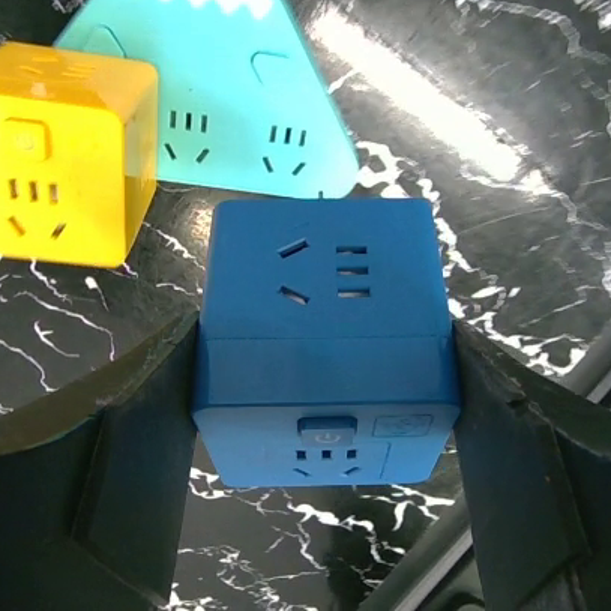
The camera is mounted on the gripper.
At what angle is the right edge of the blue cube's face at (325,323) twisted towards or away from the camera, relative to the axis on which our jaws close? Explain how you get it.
Normal (right, down, forward): x=-0.02, y=-0.53, z=-0.85
Line between the fingertips: x=1.00, y=0.01, z=-0.05
Result: 1° away
